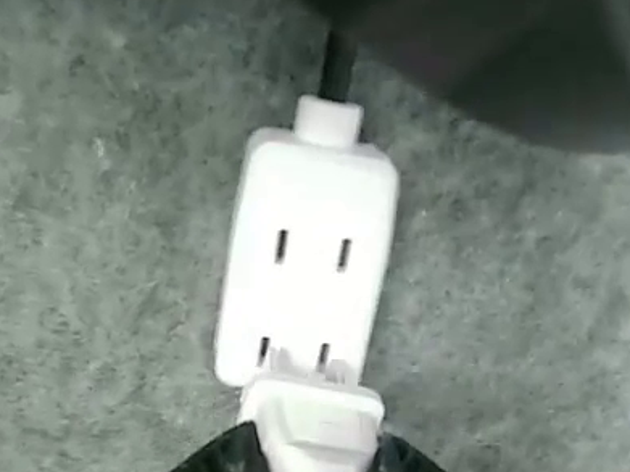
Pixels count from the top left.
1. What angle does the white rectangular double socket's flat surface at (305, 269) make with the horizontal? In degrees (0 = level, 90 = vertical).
1°.
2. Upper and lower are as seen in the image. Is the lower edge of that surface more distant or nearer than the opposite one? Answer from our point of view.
More distant.
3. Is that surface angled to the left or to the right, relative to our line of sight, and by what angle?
Right by 3°.
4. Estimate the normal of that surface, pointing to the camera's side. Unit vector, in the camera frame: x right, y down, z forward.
(0.06, 0.26, -0.96)
